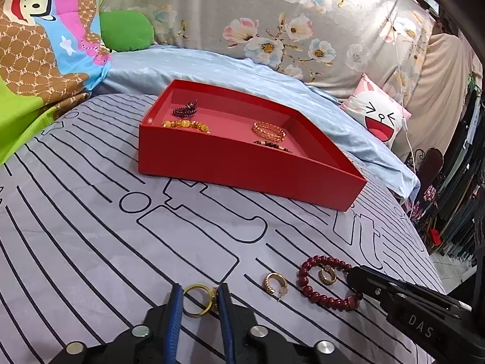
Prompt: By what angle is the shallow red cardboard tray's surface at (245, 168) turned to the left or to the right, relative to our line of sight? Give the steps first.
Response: Normal (right, down, forward): x=0.12, y=0.62, z=-0.78
Result: Right by 10°.

